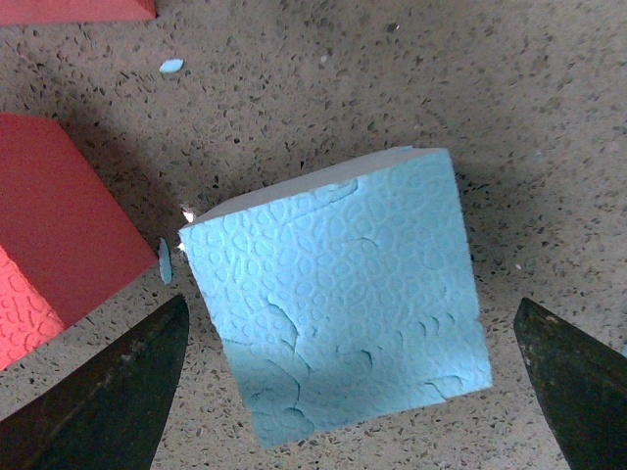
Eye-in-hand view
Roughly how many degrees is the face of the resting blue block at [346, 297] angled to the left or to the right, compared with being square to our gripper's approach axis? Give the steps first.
Normal (right, down, forward): x=0.06, y=0.18, z=-0.98
Fingers: x=0.00, y=-0.49, z=0.87
Result: Right by 3°

